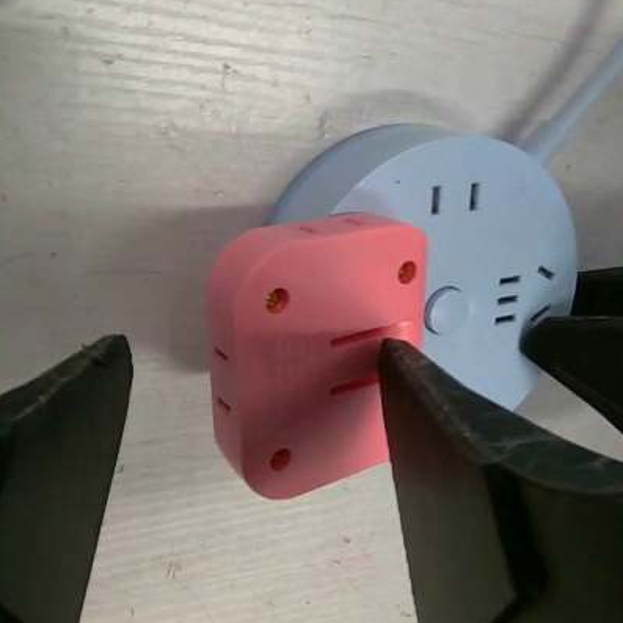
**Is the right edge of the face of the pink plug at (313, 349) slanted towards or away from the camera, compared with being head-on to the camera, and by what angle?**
33° away.

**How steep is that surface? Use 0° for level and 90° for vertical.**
6°.

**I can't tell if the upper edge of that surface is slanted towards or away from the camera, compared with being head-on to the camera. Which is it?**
Towards.

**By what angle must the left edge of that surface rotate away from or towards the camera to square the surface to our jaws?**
Turn it 28° away from the camera.

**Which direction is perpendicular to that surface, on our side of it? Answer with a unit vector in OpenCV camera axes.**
(0.51, 0.32, -0.80)

